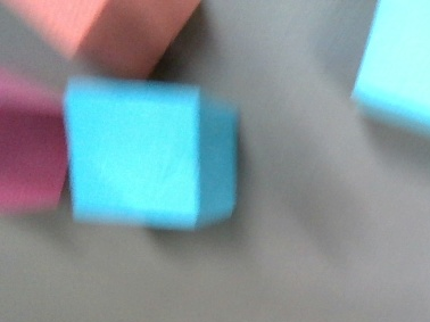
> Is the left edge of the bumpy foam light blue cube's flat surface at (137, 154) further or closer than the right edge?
Further
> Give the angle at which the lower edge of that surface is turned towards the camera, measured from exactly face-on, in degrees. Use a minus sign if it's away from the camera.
-2
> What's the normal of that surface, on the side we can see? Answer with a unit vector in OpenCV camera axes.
x=-0.34, y=0.03, z=-0.94
